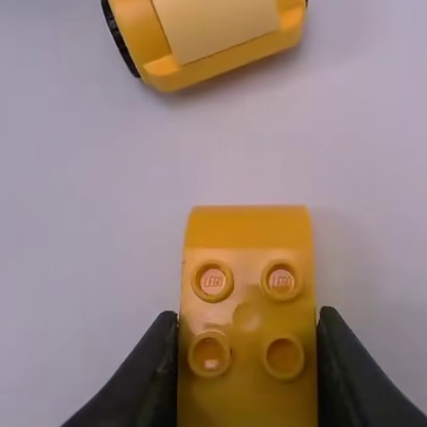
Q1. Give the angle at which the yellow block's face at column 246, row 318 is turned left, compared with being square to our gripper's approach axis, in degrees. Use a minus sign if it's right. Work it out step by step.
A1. Normal (right, down, forward): [-0.13, -0.24, -0.96]
Fingers: [0.08, -0.50, 0.87]
Result: 3

